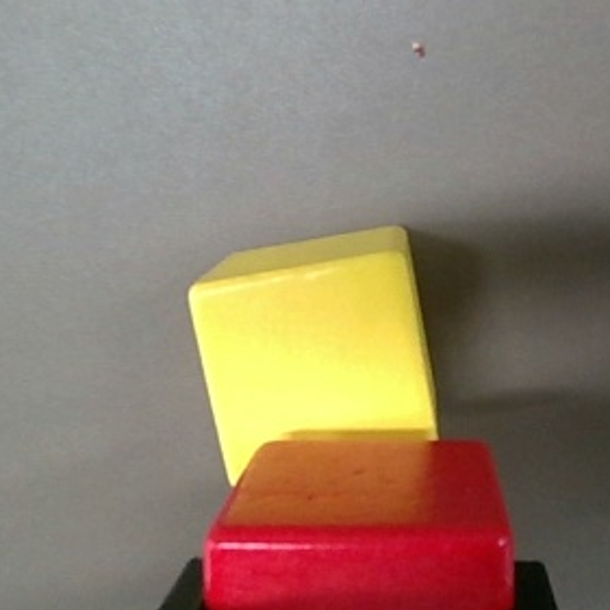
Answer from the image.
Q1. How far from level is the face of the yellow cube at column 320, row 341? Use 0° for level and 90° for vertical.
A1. 3 deg.

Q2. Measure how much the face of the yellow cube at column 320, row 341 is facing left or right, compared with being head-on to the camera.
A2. 6 deg left.

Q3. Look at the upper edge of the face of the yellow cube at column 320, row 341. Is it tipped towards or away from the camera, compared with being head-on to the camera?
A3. Towards.

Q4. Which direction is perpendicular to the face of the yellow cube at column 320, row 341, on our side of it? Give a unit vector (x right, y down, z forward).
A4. x=-0.12, y=0.17, z=-0.98

